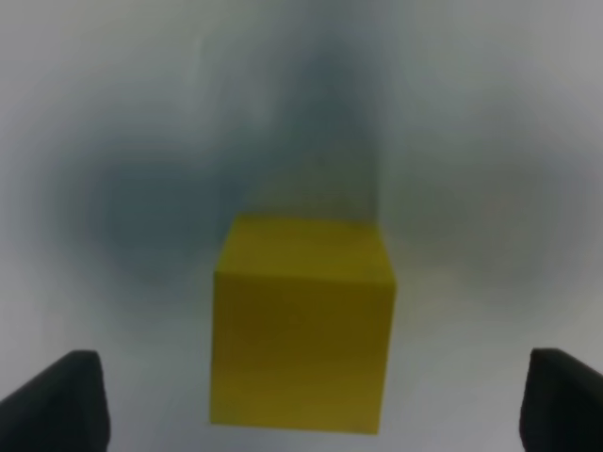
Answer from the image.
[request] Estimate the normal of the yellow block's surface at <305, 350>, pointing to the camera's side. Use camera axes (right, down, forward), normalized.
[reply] [-0.02, 0.26, -0.97]
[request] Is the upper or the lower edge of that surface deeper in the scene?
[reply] The lower edge.
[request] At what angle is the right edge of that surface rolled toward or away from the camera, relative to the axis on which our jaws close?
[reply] 1° toward the camera.
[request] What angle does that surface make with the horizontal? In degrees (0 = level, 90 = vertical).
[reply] 3°.
